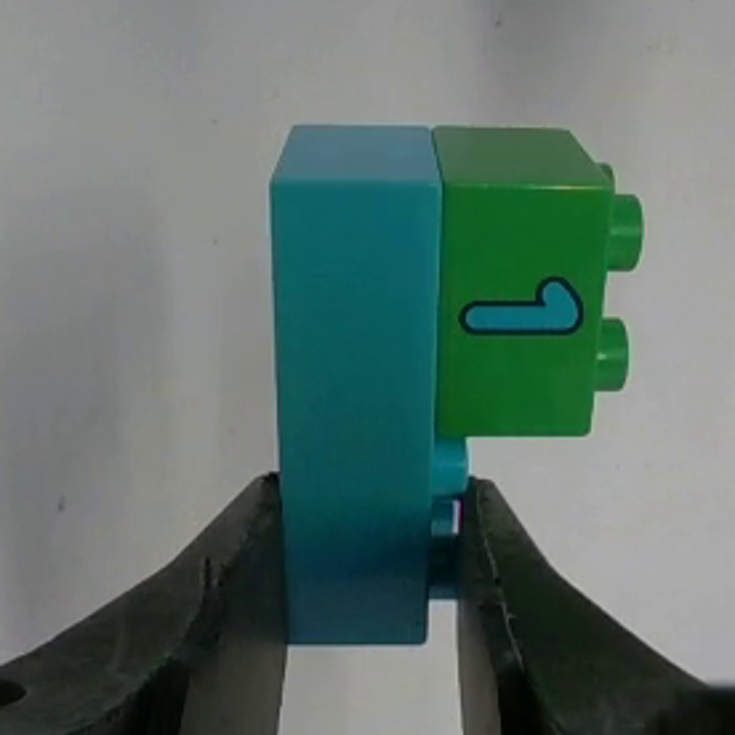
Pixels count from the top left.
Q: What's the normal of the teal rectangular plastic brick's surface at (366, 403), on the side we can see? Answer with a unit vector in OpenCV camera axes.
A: x=-0.05, y=0.39, z=-0.92
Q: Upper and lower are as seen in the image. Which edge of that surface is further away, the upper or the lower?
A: lower
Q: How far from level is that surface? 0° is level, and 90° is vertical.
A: 31 degrees
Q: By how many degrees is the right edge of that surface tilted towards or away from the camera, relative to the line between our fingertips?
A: 0 degrees
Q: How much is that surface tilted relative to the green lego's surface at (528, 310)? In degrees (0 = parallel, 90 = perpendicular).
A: 5 degrees
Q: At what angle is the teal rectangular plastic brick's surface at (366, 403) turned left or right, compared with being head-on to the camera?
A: left by 3 degrees
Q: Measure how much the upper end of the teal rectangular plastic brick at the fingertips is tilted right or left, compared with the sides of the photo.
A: 0 degrees
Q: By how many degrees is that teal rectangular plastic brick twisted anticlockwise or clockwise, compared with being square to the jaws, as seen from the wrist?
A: clockwise by 2 degrees
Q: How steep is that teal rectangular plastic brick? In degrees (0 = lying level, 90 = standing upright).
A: 2 degrees
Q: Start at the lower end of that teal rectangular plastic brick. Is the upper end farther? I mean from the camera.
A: no
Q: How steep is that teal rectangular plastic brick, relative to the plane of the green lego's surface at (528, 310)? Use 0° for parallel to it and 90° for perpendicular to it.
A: 0 degrees
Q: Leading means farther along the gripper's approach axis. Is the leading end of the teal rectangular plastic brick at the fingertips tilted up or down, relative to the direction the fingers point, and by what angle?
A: up by 63 degrees
